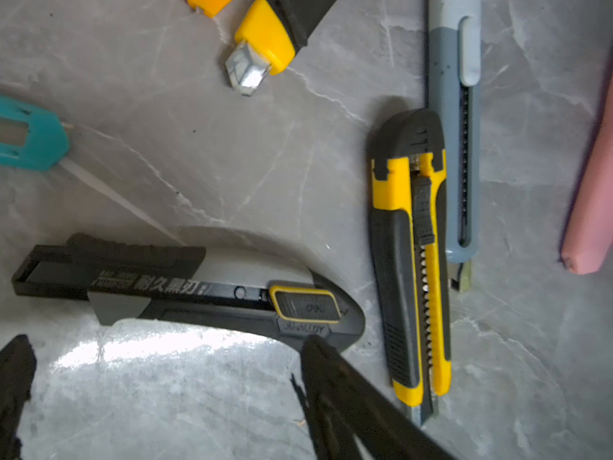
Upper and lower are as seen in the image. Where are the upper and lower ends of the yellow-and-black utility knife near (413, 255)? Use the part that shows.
(404, 111) and (422, 424)
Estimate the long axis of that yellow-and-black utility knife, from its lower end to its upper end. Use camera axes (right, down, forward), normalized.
x=-0.05, y=-0.96, z=-0.27
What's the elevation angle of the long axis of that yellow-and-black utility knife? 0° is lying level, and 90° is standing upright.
3 degrees
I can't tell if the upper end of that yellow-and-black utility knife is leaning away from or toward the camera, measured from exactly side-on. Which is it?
Toward the camera
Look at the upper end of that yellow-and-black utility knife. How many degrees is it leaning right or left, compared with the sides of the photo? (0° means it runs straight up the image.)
Left by 3 degrees
